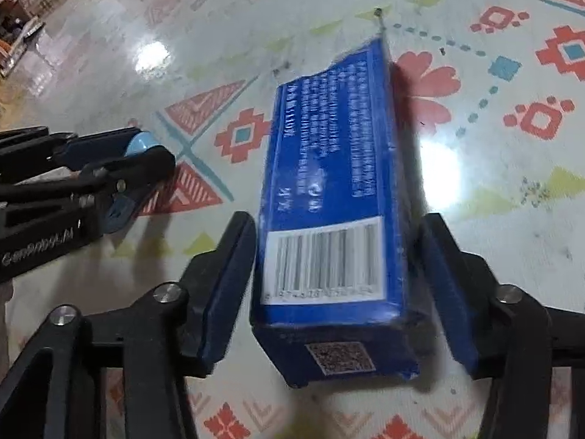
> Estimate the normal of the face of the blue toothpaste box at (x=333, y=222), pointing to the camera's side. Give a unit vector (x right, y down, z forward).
[-0.41, -0.40, -0.82]
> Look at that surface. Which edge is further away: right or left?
Left
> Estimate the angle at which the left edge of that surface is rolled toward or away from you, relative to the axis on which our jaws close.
Away by 19°
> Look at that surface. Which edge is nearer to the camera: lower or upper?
Lower
